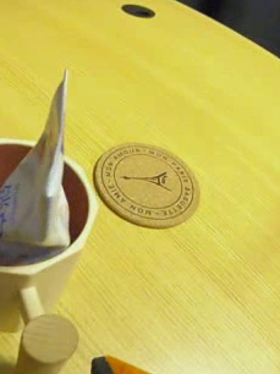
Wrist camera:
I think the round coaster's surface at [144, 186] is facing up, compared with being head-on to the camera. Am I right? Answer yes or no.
Yes

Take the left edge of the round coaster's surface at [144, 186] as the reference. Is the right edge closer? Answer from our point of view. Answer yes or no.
No

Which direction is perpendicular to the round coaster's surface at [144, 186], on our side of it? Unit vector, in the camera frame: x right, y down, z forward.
(0.32, -0.60, -0.74)

